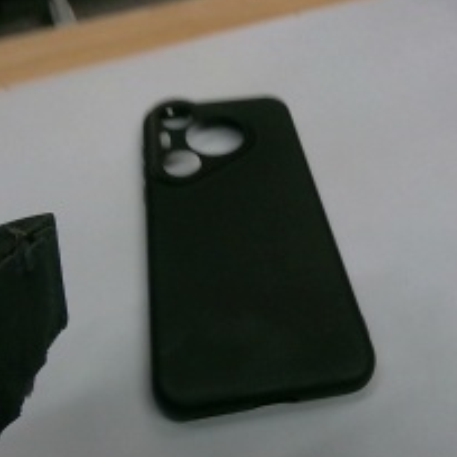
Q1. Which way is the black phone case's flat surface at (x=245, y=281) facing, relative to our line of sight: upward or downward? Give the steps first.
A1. Normal (right, down, forward): x=-0.02, y=-0.63, z=-0.77
Result: Upward.

